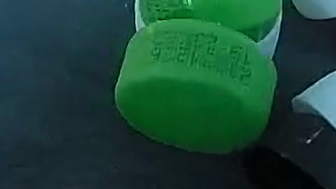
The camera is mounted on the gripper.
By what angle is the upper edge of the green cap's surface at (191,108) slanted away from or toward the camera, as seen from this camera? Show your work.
Normal (right, down, forward): x=-0.23, y=0.72, z=-0.66
Result: 49° toward
